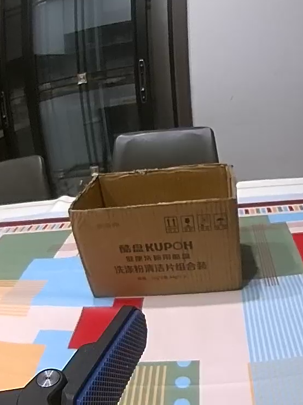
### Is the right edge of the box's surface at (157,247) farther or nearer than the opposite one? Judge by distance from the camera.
Nearer.

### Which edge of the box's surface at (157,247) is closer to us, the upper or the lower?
Upper.

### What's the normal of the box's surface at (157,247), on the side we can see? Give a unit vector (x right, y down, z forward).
(-0.17, 0.42, -0.89)

